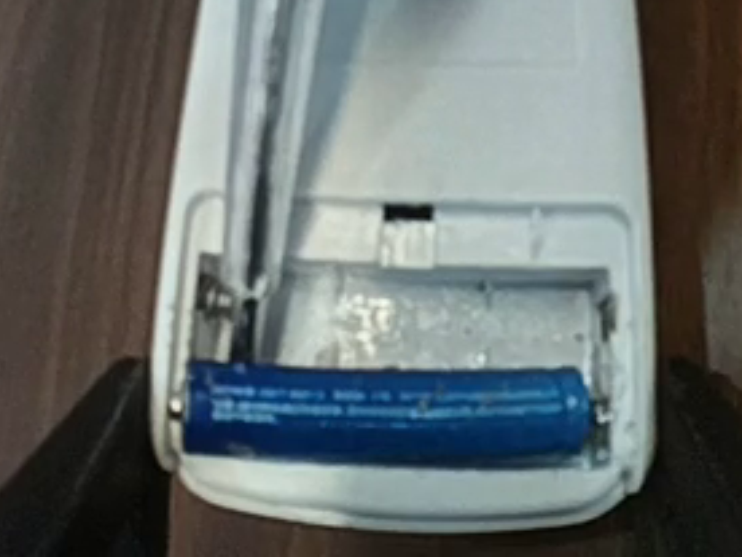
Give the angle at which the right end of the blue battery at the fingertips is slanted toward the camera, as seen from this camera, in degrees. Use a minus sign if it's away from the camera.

-4

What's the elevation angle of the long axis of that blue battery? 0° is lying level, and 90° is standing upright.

37 degrees

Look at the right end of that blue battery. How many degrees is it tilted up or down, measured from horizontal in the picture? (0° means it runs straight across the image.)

down by 2 degrees

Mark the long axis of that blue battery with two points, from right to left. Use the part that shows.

column 592, row 417 and column 184, row 406

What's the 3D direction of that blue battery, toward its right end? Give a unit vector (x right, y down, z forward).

[1.00, 0.04, 0.04]

